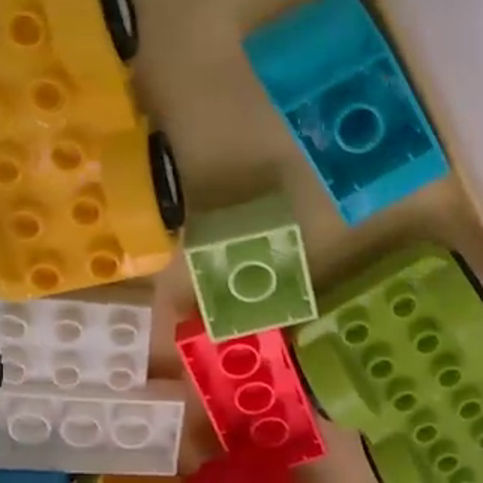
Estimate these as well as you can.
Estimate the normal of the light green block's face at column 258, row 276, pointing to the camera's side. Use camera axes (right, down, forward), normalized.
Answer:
x=0.03, y=0.34, z=-0.94
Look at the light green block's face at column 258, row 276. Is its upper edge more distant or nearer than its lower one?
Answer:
Nearer
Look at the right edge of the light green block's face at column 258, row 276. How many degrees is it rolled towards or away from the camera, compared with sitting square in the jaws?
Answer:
Away by 4°
